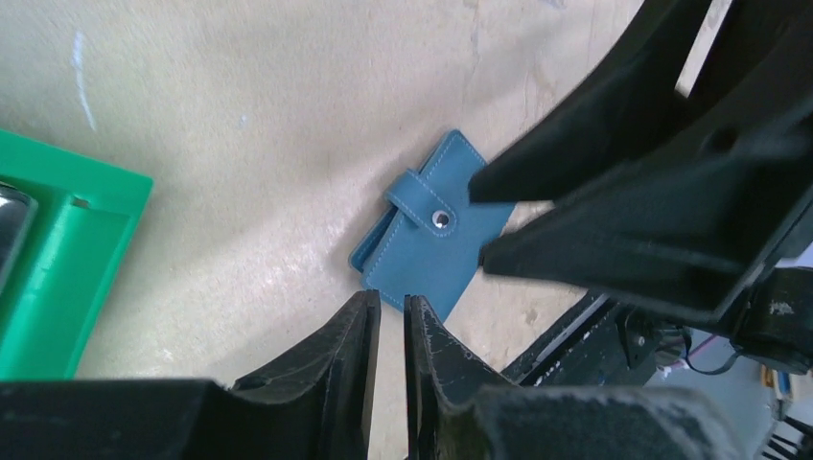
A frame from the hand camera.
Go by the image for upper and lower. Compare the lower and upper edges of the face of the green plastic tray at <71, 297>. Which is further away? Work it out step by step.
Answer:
Normal (right, down, forward): x=-0.43, y=-0.19, z=-0.88
Result: The upper edge
